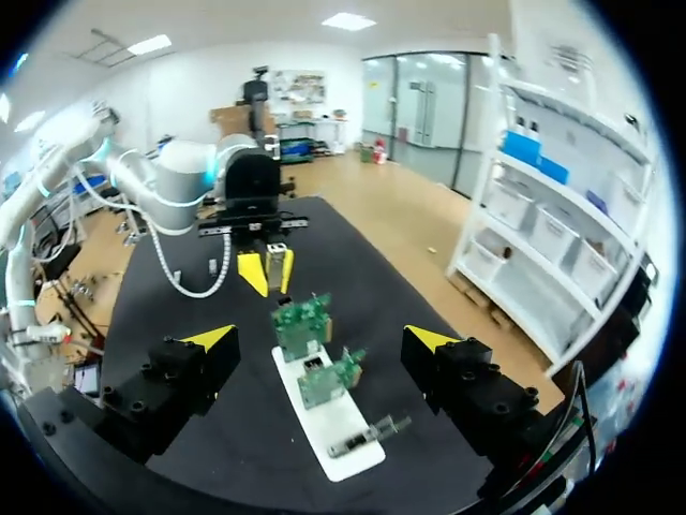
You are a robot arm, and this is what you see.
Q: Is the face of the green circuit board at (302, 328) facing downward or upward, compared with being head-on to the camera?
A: Downward
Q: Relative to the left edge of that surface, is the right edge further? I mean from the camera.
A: Yep
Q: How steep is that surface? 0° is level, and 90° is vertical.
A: 89 deg
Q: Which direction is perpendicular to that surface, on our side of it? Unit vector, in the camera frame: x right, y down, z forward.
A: [0.48, 0.56, -0.68]
